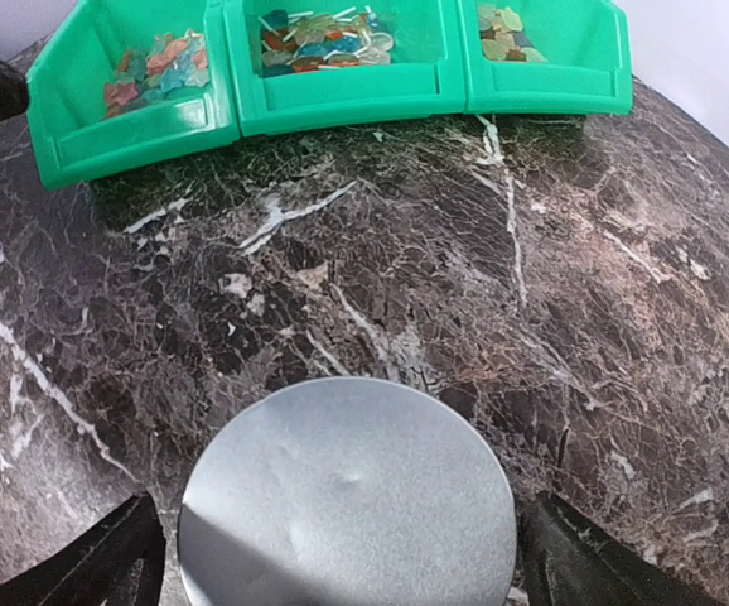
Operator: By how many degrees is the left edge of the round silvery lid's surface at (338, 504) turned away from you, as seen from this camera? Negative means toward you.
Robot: 3
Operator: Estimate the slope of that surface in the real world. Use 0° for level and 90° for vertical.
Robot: 1°.
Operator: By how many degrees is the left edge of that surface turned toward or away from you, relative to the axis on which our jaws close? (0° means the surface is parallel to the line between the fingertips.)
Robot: 2° away from me.
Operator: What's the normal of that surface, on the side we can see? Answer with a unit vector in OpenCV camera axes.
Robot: (0.00, -0.48, -0.88)
